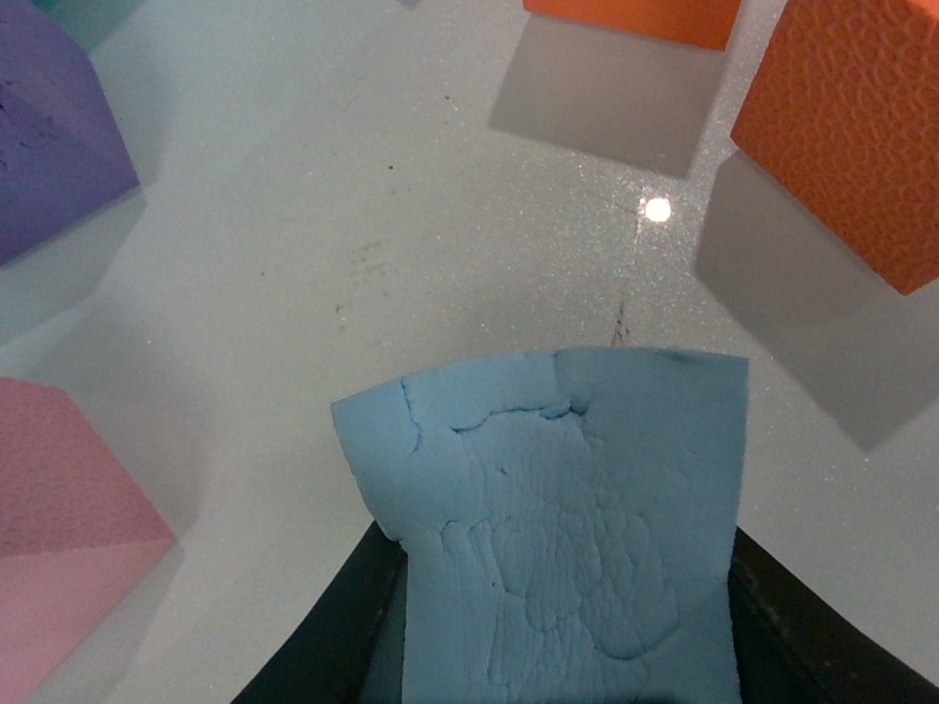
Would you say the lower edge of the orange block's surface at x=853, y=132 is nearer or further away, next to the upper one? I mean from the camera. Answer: Further away
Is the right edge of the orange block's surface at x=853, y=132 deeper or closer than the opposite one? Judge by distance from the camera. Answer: Closer
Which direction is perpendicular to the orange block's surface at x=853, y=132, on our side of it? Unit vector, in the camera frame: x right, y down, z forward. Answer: [-0.78, 0.62, 0.04]
